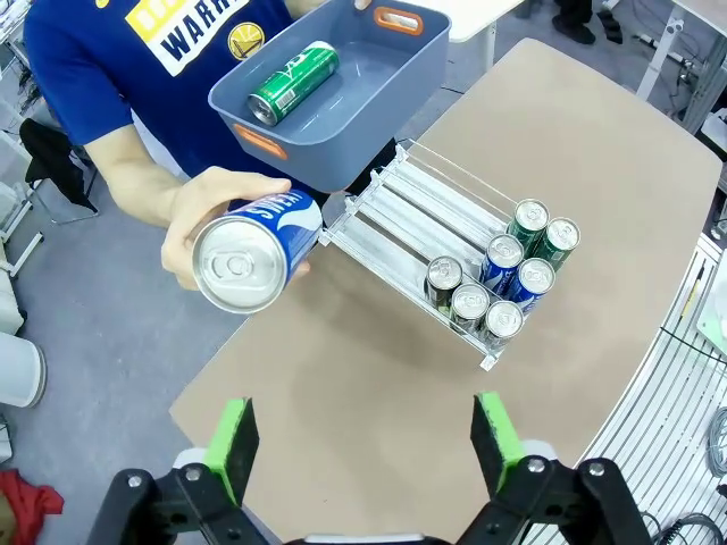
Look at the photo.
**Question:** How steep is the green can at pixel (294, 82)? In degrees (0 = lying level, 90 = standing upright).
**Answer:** 3 deg

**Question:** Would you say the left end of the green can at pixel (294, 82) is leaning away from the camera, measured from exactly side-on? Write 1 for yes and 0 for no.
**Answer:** 0

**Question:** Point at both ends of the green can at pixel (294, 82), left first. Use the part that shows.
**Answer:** (255, 117) and (335, 49)

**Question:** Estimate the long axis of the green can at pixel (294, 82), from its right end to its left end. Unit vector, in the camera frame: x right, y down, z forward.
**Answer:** (-0.62, 0.75, -0.23)

